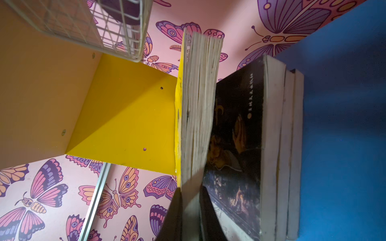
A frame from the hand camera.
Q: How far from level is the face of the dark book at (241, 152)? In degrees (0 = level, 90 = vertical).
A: 8 degrees
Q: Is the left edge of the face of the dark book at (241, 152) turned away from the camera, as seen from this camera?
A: yes
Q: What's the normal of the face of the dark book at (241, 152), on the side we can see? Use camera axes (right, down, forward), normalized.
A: x=-0.93, y=-0.13, z=-0.34
